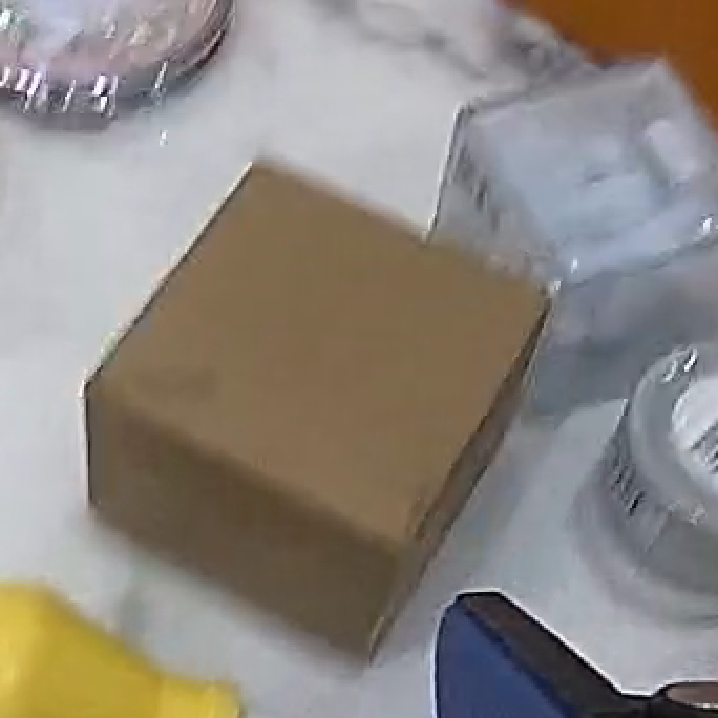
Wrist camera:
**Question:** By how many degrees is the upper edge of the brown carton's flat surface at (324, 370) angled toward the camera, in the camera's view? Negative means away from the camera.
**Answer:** -33

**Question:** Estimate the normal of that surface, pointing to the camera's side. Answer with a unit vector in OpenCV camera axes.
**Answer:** [0.12, -0.55, -0.82]

